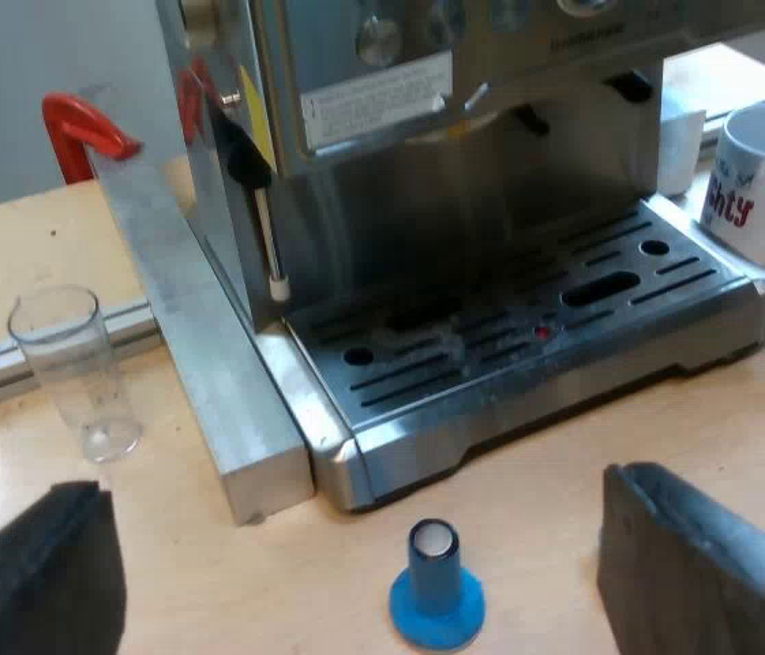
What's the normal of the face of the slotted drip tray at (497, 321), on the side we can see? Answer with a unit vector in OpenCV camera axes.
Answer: x=-0.05, y=-0.75, z=-0.66
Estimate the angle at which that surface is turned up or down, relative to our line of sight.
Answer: up by 49 degrees
